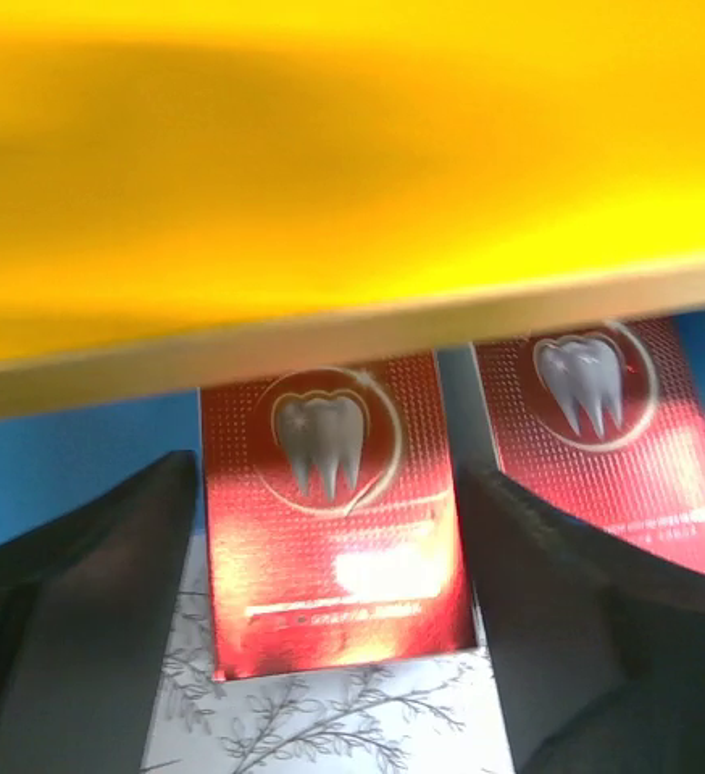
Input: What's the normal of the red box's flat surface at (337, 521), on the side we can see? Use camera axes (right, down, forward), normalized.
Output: (0.09, -0.33, -0.94)
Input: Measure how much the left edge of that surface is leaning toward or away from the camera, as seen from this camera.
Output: 4° toward
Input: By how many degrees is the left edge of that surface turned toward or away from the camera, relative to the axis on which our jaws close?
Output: 3° toward
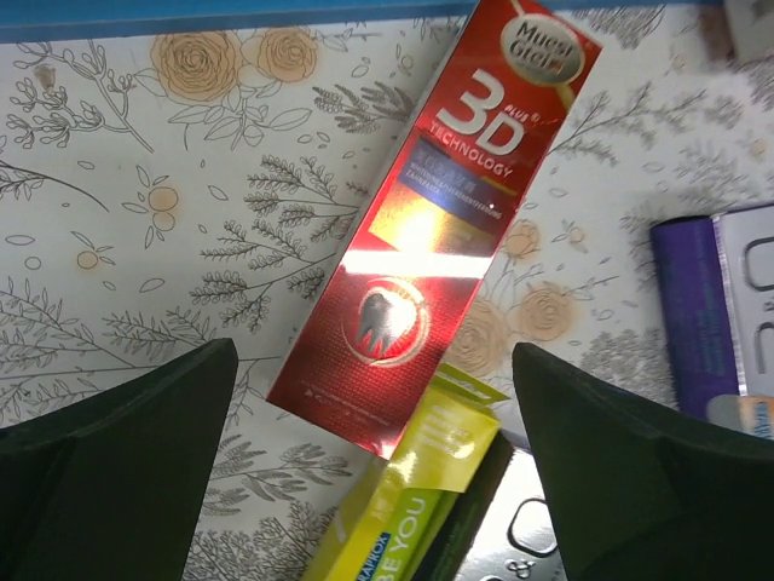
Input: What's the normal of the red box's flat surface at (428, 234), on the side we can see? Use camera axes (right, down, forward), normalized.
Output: (0.16, -0.01, -0.99)
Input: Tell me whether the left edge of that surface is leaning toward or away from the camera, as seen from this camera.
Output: toward
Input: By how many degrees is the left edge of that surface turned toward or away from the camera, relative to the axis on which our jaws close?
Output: 8° toward
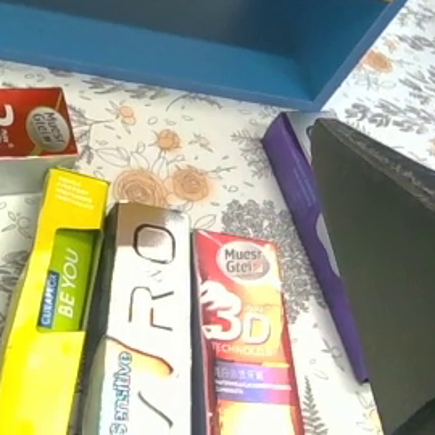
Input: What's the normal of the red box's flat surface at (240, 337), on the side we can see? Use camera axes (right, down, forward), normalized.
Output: (0.39, -0.49, -0.78)
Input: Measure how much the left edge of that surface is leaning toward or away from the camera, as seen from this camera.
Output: 26° toward
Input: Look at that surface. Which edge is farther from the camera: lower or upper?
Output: upper
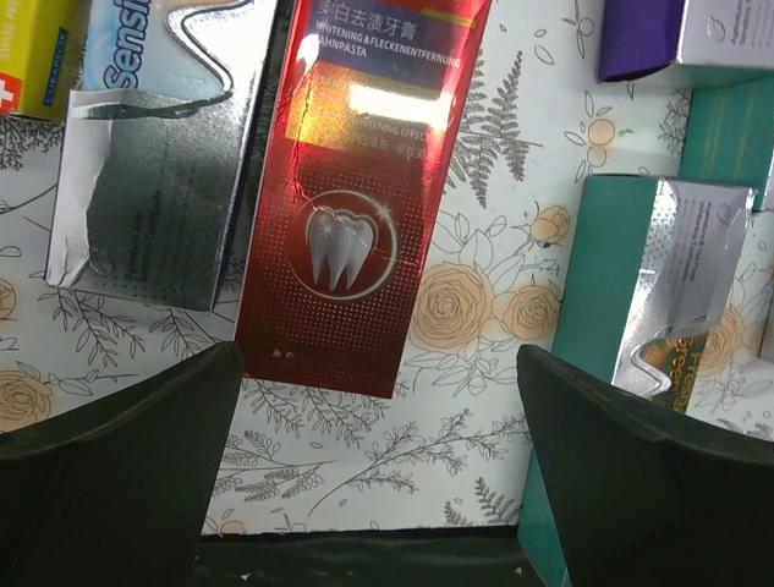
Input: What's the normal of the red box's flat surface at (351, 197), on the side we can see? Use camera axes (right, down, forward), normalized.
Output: (0.19, 0.24, -0.95)
